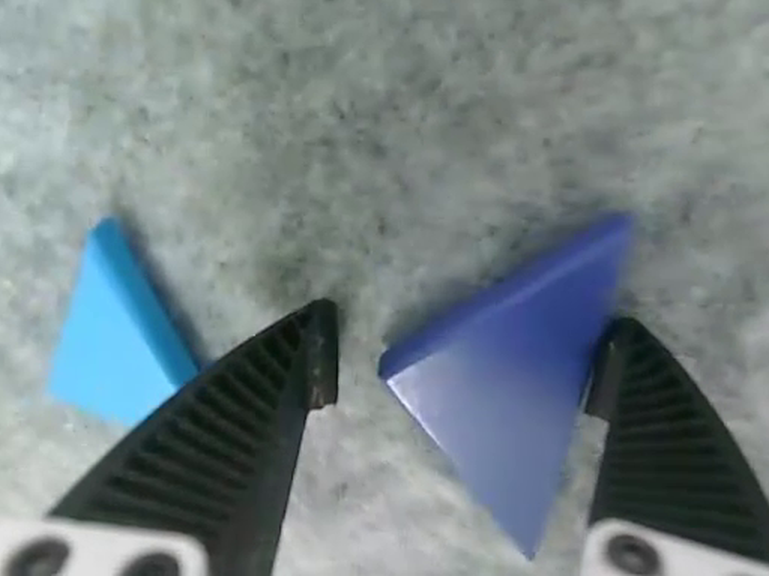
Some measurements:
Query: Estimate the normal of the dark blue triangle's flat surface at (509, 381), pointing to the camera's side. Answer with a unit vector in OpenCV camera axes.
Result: (-0.01, 0.44, -0.90)
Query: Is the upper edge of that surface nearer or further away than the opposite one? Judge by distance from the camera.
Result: nearer
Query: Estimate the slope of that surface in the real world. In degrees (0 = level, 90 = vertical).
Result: 6°
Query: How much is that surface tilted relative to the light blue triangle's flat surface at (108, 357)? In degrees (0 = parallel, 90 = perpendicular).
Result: 8°
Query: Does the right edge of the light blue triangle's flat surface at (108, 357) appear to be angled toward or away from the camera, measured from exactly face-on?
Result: toward
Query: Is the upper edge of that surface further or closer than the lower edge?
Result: closer
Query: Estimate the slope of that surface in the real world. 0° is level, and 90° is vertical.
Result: 5°
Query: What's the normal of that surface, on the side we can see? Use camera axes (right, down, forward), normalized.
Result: (-0.14, 0.48, -0.86)
